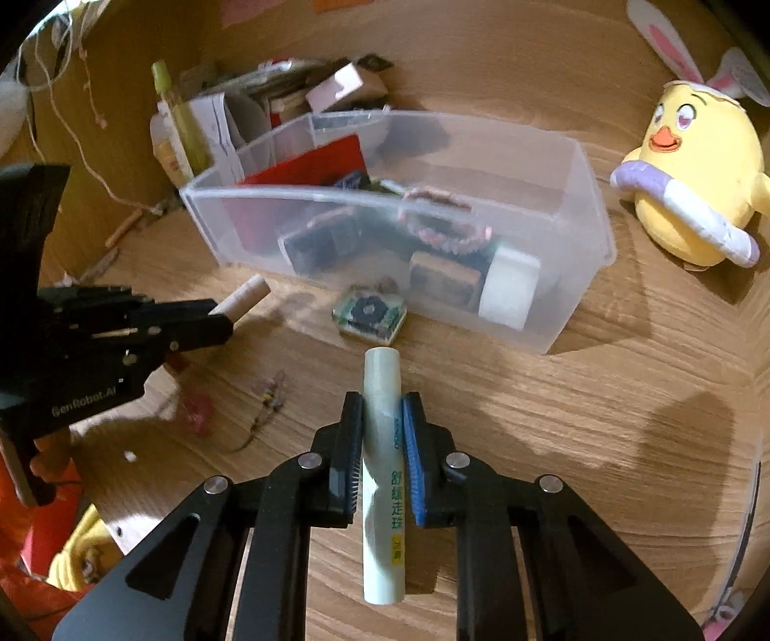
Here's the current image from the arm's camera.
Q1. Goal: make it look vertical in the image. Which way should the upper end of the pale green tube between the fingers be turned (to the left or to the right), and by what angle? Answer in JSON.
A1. {"turn": "none", "degrees": 0}

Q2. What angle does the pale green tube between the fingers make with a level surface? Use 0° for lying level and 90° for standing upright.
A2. 10°

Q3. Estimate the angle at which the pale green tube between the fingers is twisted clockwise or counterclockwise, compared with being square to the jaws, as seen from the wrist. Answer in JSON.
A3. {"direction": "none", "degrees": 0}

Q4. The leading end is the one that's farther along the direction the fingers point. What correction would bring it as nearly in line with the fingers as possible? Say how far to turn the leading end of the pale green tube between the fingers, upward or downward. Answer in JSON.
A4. {"turn": "down", "degrees": 48}

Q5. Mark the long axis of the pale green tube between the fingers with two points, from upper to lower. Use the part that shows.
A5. (x=382, y=347) and (x=384, y=605)

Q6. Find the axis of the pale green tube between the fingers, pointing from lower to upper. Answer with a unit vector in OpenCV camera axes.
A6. x=-0.01, y=-0.87, z=0.48

